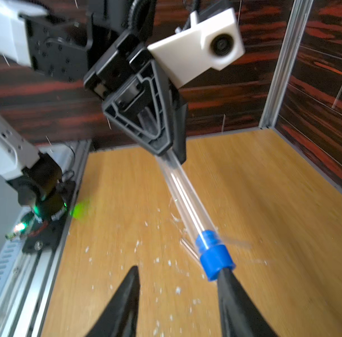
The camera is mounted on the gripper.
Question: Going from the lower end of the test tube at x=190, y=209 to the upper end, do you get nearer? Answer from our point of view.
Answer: No.

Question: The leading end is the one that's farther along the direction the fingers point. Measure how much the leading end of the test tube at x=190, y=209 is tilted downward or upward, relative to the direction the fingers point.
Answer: 18° upward.

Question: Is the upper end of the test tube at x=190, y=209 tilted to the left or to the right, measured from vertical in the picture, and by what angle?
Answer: 26° to the left.

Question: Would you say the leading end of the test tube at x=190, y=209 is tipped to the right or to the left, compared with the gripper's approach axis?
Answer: To the left.

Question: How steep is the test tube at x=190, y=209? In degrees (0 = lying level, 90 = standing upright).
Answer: 5°.

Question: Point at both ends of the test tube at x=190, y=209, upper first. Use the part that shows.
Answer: x=163, y=152 and x=222, y=275

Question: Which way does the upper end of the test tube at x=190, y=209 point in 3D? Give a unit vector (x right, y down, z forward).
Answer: x=-0.34, y=-0.66, z=0.67

